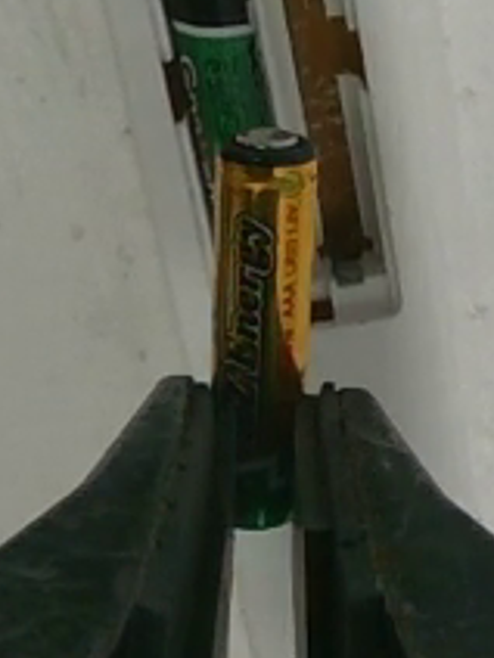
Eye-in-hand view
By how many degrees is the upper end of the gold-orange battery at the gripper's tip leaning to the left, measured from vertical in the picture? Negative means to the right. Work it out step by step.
Ends: upper (268, 128); lower (254, 529)
Result: -2
